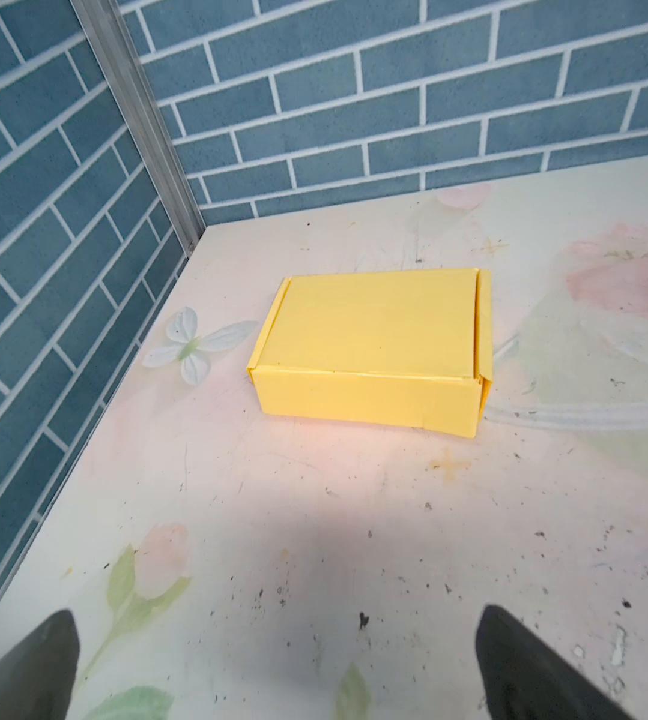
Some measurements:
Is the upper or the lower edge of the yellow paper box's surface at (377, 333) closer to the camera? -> the lower edge
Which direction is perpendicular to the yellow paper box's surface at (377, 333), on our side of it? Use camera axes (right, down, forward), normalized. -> x=-0.17, y=-0.69, z=-0.71
